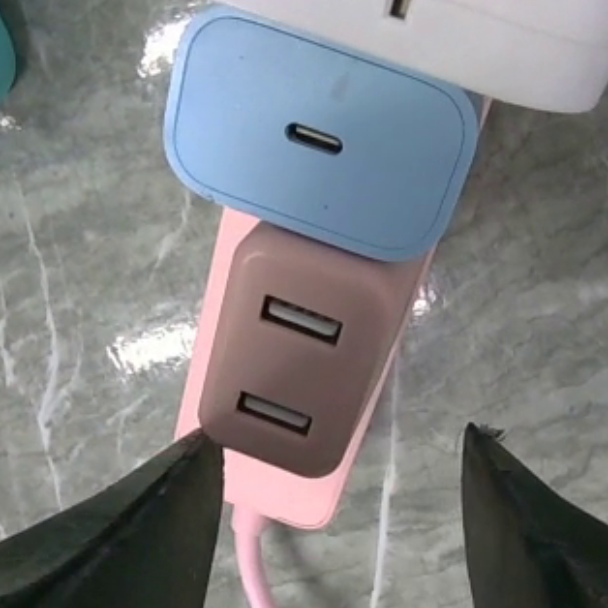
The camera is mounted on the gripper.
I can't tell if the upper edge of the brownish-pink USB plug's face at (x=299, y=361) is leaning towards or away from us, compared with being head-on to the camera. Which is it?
Towards.
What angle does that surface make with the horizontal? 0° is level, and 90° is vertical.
1°.
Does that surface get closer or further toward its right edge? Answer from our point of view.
Closer.
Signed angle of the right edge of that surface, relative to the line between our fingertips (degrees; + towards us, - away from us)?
10
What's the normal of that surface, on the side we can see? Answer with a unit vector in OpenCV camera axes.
(-0.25, 0.40, -0.88)
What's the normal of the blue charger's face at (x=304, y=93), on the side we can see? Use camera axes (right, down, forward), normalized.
(-0.29, 0.41, -0.87)
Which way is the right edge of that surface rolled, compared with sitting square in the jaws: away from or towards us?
Towards.
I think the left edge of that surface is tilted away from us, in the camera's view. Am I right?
Yes.
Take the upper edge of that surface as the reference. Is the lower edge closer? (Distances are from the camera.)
No.
